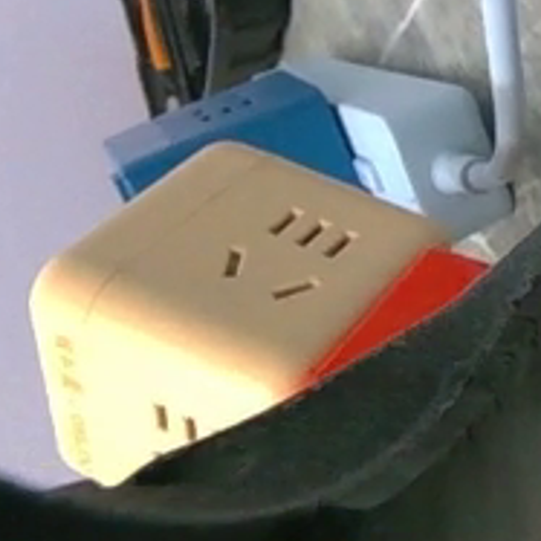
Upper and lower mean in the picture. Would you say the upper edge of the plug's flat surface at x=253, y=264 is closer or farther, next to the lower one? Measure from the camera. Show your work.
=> Normal (right, down, forward): [-0.10, -0.74, -0.67]
Result: farther
